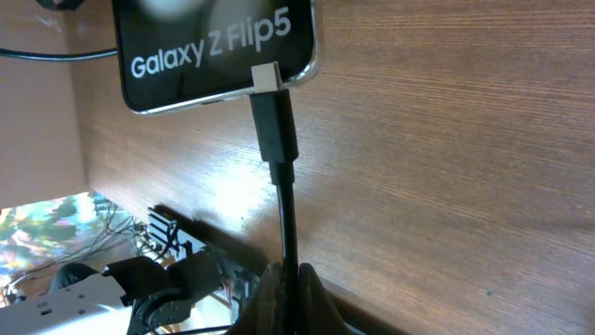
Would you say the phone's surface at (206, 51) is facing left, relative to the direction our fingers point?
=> Yes
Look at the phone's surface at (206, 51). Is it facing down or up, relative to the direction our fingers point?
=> Up
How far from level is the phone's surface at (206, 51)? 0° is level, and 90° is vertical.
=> 14°
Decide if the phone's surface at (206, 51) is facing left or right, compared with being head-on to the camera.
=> Left
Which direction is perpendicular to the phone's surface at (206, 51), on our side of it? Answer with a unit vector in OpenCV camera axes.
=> (-0.41, 0.10, -0.91)
